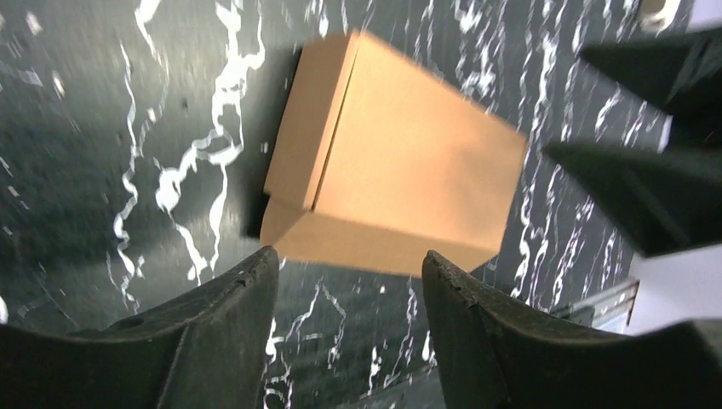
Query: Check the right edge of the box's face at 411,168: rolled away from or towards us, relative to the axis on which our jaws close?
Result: Away
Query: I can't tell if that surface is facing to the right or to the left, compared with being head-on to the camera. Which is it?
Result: Right
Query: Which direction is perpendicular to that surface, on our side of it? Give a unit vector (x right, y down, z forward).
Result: (0.59, 0.16, -0.79)
